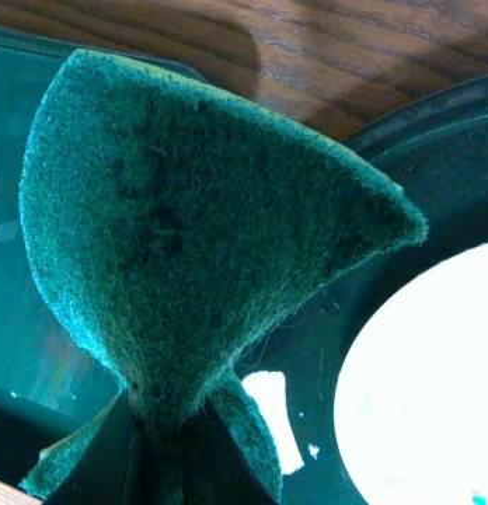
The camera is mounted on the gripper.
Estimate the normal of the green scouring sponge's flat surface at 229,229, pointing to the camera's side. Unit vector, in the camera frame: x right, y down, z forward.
(0.20, 0.03, -0.98)
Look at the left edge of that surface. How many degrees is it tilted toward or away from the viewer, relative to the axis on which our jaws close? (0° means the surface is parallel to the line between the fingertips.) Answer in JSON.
{"direction": "toward", "degrees": 2}
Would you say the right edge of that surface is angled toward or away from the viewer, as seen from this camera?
Away.
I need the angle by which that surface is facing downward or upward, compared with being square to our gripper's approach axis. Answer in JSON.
{"direction": "up", "degrees": 24}
